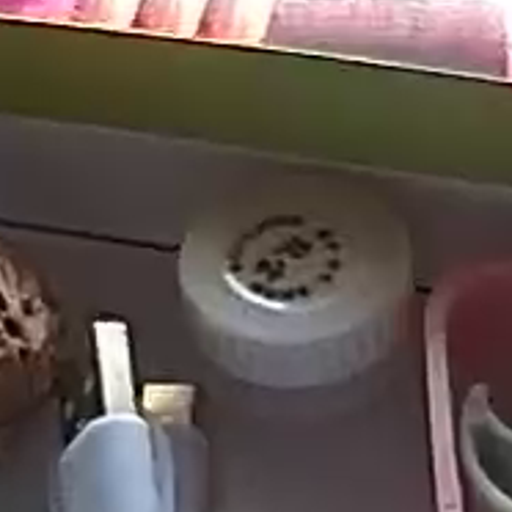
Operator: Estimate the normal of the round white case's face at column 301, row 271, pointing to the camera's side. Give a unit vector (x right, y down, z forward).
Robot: [-0.08, -0.65, -0.75]
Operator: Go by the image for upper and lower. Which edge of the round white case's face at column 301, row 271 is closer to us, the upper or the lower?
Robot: Lower.
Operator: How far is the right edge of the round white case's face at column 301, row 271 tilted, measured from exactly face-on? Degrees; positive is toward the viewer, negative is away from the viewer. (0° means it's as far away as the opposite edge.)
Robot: 4
